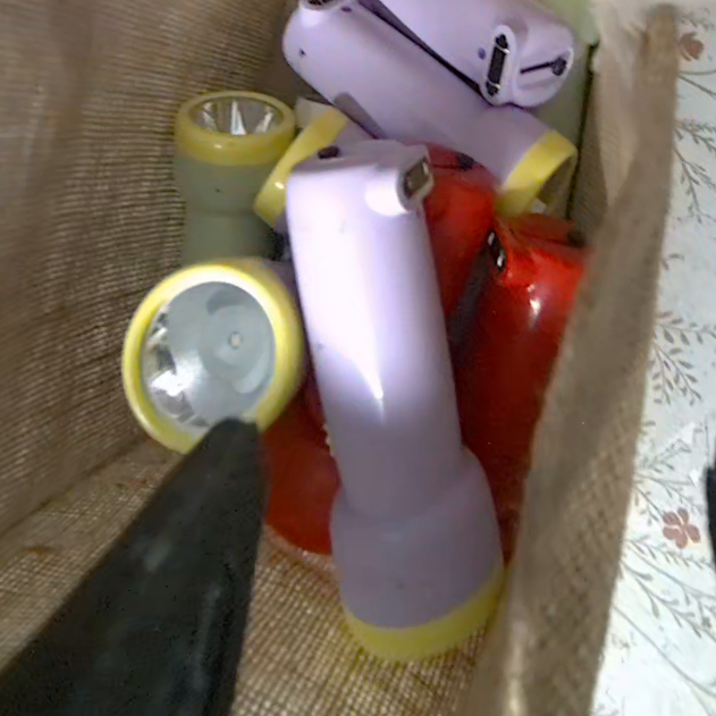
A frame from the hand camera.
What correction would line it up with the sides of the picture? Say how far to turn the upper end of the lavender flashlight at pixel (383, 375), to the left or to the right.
Turn it 9 degrees to the right
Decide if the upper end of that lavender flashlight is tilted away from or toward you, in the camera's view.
Toward me
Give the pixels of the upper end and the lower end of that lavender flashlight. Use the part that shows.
(346, 144) and (429, 657)
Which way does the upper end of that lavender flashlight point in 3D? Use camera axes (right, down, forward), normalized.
(-0.20, -0.92, -0.35)
